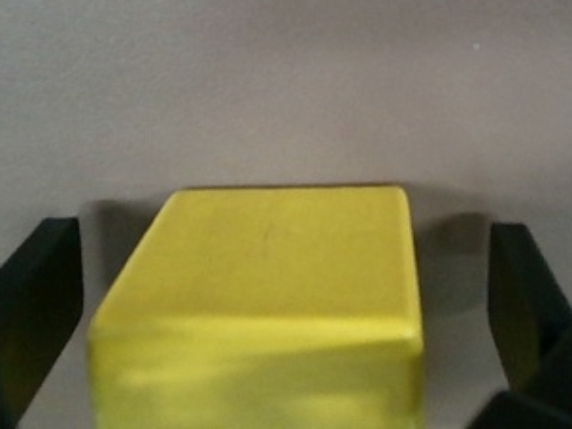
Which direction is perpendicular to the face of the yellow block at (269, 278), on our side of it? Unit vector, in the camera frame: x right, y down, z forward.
x=-0.06, y=-0.89, z=-0.45
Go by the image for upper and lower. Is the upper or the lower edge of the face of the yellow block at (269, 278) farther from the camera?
the upper edge
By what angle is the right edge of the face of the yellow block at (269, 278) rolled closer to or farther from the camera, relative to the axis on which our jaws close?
1 deg closer to the camera
